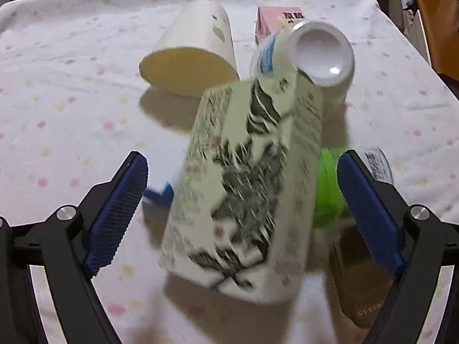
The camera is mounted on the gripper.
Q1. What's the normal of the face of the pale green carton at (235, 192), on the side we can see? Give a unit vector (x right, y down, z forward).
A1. [-0.59, -0.32, -0.74]

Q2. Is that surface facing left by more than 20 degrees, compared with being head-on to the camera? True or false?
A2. True

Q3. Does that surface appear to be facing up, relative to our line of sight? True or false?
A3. True

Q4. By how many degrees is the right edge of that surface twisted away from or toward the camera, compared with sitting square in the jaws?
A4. Toward the camera by 36 degrees

